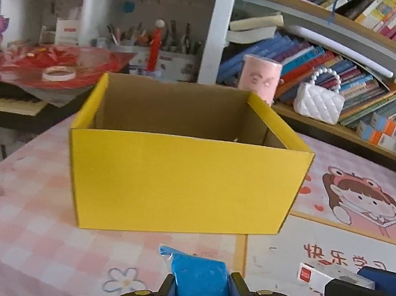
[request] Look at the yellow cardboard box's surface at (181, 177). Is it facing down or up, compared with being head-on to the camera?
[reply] down
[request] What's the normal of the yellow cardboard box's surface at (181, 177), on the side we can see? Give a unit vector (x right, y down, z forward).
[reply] [0.14, 0.48, -0.86]
